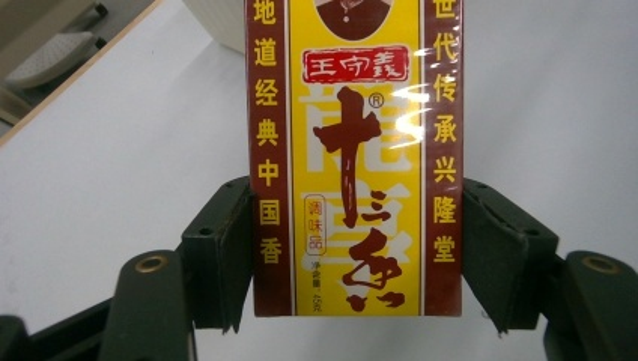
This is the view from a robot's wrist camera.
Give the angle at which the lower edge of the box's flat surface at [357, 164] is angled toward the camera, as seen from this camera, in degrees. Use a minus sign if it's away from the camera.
-2
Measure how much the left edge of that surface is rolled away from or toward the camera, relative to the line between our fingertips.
2 degrees away.
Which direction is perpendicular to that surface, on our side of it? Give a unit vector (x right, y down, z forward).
[-0.04, 0.08, -1.00]
